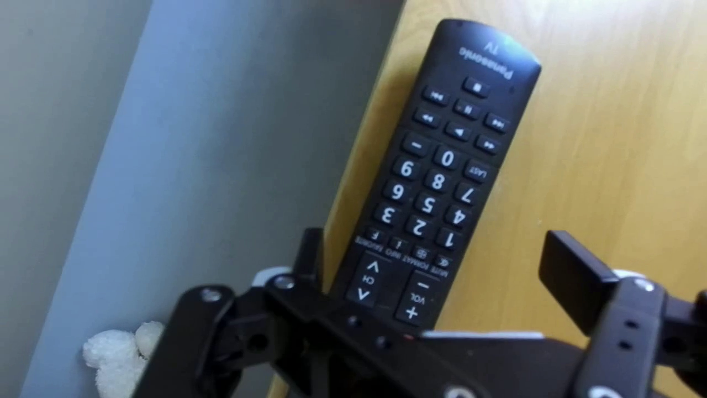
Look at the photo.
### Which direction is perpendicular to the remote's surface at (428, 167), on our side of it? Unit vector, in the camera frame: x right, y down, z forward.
x=0.09, y=0.06, z=-0.99

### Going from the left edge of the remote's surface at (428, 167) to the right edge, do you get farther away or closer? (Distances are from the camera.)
farther away

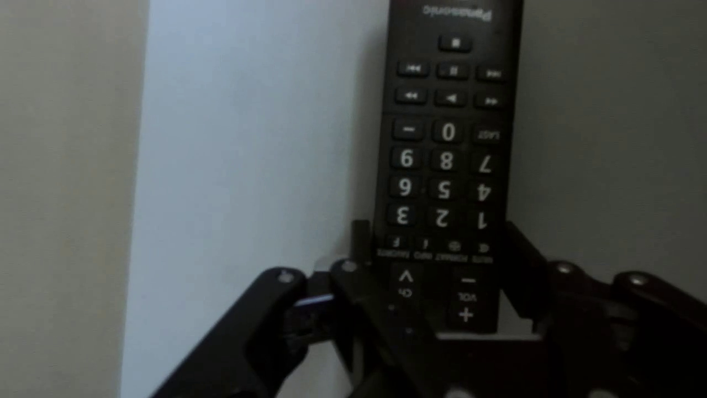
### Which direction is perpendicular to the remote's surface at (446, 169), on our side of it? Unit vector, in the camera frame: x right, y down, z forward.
x=-0.02, y=-0.04, z=-1.00

